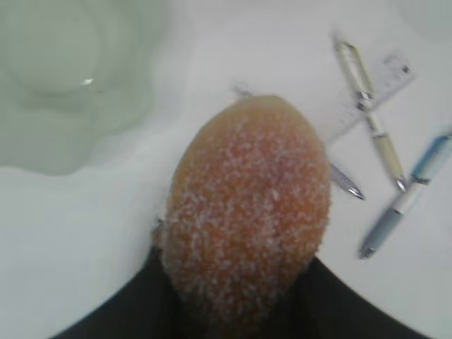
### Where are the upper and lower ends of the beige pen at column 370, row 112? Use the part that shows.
column 339, row 33 and column 402, row 191

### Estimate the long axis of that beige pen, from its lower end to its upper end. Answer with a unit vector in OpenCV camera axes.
[-0.39, -0.91, -0.10]

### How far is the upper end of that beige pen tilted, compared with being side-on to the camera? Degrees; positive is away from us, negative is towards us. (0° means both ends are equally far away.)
-6

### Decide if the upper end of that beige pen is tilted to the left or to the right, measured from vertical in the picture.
Left

